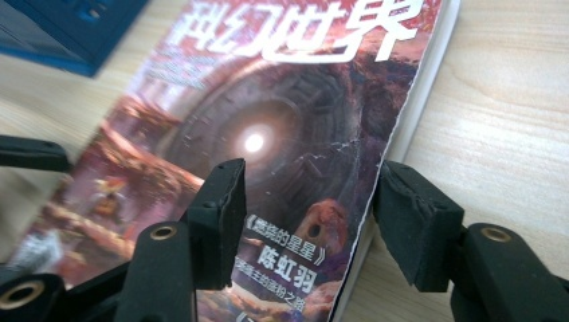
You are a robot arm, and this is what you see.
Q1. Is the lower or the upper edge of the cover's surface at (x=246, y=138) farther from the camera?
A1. upper

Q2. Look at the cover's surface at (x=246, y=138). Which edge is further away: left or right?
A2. left

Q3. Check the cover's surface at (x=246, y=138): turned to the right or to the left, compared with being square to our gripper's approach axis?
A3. left

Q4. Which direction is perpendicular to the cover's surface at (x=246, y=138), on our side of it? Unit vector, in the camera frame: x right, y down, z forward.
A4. [-0.32, -0.40, -0.86]

